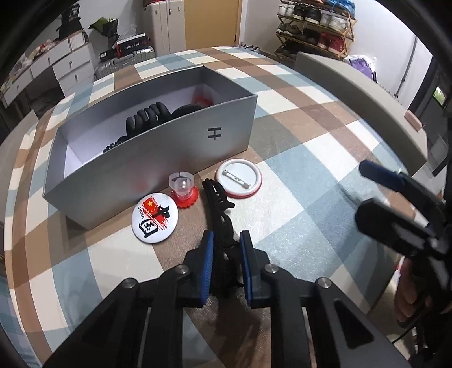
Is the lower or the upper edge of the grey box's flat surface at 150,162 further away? the lower edge
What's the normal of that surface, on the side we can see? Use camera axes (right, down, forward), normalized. x=0.54, y=0.71, z=-0.44
